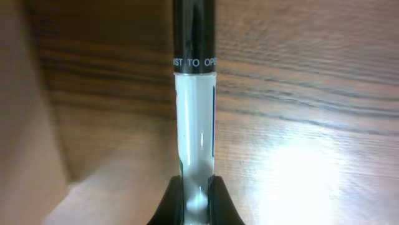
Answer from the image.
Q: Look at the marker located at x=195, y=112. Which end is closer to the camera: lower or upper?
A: upper
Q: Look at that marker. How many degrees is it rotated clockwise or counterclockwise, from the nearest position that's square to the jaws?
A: 1° CCW
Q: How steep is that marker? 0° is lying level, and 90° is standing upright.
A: 5°
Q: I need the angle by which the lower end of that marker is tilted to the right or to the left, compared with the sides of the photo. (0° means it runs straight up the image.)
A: 1° right
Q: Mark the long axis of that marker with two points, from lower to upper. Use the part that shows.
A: x=196, y=224 and x=194, y=0
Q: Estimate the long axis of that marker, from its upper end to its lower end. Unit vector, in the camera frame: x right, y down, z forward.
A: [0.00, 0.96, 0.28]
